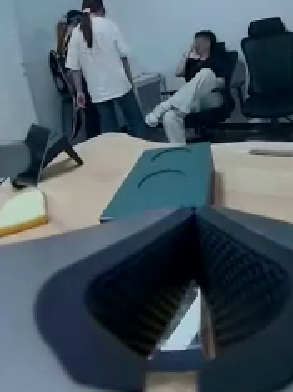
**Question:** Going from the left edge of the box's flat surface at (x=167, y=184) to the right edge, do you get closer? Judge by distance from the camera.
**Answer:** Yes

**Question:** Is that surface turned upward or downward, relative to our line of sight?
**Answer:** Up

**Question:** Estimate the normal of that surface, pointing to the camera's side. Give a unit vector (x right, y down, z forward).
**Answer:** x=-0.24, y=-0.84, z=-0.49

